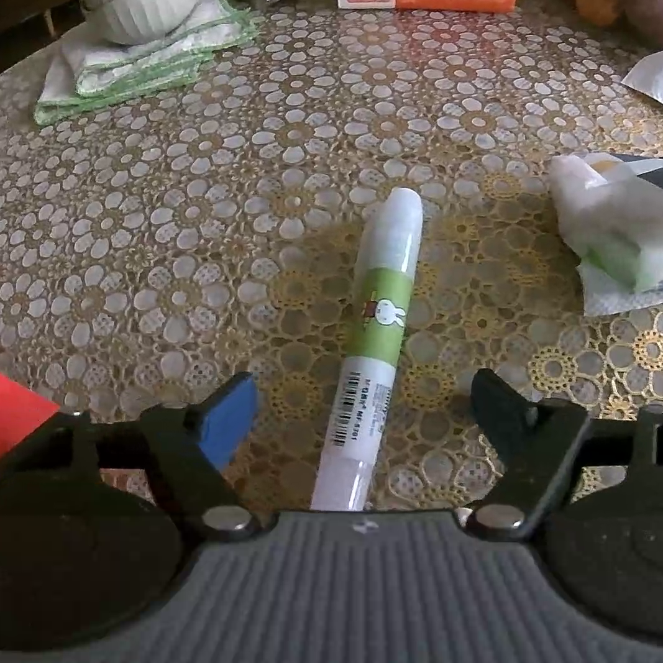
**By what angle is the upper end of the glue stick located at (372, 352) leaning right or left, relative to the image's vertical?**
Right by 11°.

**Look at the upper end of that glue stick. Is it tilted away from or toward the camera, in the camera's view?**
Away.

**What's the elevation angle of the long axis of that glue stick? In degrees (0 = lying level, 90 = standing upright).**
0°.

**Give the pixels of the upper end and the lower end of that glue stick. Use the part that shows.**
(402, 187) and (341, 516)

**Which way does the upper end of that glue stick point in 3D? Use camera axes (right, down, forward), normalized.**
[0.21, -0.91, 0.36]

